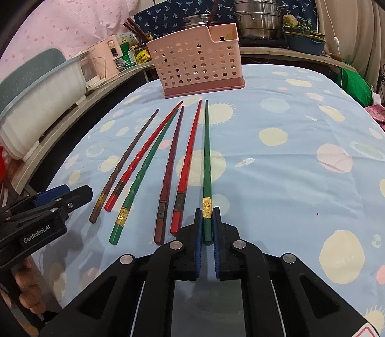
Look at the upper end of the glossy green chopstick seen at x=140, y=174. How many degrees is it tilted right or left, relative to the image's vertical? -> right by 26°
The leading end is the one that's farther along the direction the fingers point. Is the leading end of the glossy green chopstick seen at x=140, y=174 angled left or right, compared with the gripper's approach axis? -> right
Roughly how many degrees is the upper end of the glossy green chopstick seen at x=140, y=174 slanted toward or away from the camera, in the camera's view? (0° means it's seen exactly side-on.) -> away by 40°
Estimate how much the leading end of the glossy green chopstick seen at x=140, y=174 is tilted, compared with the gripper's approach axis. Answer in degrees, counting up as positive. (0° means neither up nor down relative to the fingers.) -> 36
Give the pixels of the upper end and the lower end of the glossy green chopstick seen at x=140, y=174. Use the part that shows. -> x=177, y=108 and x=112, y=244
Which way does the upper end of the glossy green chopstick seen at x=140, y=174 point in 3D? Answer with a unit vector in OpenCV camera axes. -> [0.20, -0.74, 0.64]
